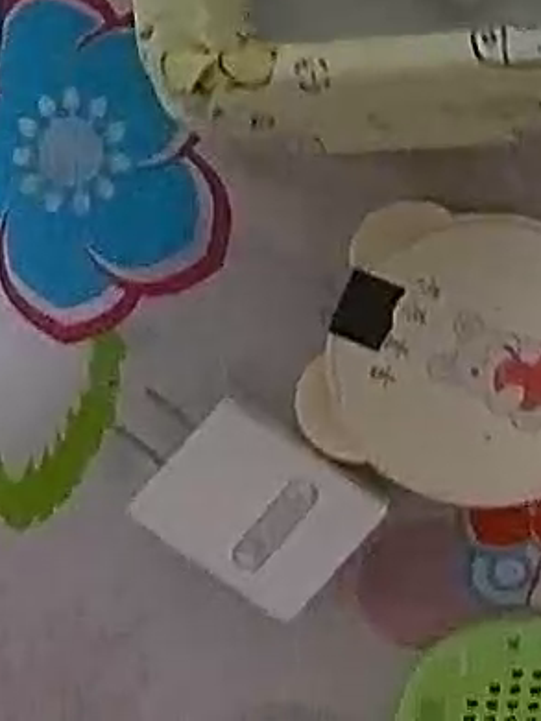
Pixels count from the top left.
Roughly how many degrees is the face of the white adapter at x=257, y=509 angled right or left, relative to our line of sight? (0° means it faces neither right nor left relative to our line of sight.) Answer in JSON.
{"direction": "left", "degrees": 8}

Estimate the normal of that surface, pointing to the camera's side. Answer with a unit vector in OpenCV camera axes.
x=-0.12, y=0.02, z=-0.99

